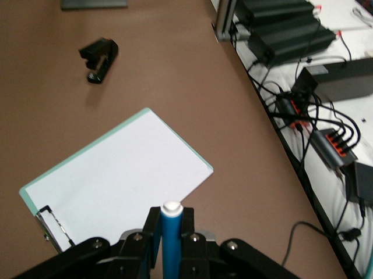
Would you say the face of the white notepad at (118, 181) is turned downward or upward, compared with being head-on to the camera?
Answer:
Upward.
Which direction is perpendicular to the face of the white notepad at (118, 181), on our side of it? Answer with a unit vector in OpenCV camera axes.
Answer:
[0.08, -0.53, -0.85]
